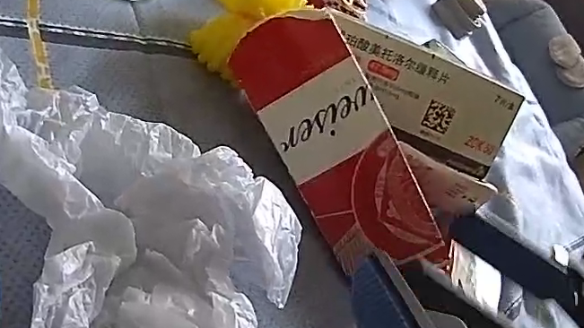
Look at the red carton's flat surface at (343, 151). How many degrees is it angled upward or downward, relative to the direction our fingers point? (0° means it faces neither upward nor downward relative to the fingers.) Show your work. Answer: Normal (right, down, forward): x=-0.31, y=0.21, z=-0.93
Fingers: x=-0.21, y=-0.34, z=0.92
Result: up by 6°
